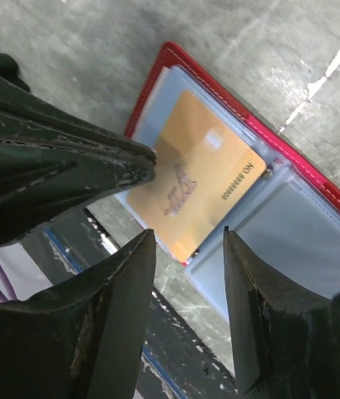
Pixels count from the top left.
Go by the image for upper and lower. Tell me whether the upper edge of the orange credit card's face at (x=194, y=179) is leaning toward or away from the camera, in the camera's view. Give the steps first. Normal (right, down, forward): [-0.62, 0.33, -0.71]
Result: toward the camera
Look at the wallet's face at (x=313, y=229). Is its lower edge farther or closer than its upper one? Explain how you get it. Normal (right, down, forward): [-0.60, 0.37, -0.70]
Result: farther
